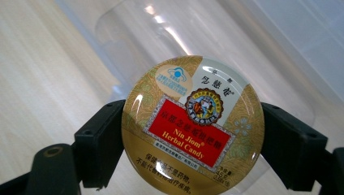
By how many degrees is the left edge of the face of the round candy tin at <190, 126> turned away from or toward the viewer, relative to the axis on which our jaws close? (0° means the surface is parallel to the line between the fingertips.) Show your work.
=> Normal (right, down, forward): x=-0.02, y=0.00, z=-1.00
Line between the fingertips: x=1.00, y=0.01, z=0.01
Result: 1 degree away
